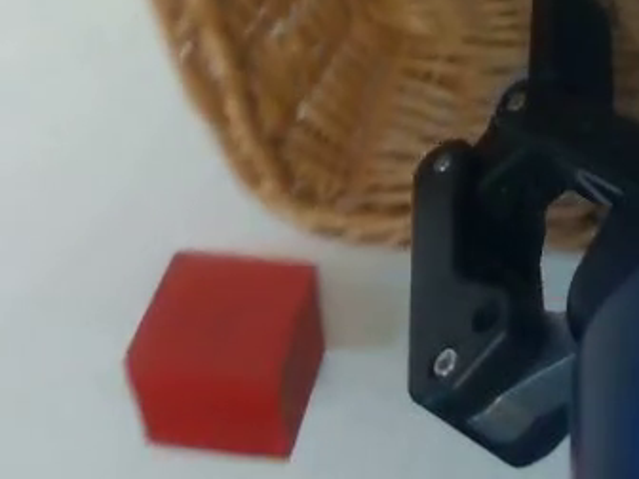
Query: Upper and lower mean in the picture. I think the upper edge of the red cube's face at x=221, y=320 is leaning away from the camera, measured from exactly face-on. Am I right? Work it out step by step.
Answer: Normal (right, down, forward): x=-0.03, y=-0.64, z=-0.77
Result: Yep.
